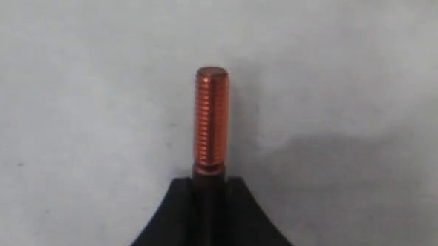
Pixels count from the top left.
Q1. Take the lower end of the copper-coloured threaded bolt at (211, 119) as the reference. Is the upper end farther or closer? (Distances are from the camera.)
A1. closer

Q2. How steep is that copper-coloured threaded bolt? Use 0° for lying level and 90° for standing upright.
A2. 10 deg

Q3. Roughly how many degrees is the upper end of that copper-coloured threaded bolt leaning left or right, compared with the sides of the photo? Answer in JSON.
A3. {"direction": "right", "degrees": 3}

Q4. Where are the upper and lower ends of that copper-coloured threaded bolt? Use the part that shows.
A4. (214, 67) and (208, 173)

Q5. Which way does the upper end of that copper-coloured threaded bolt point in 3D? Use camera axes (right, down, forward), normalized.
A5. (0.06, -0.95, -0.30)

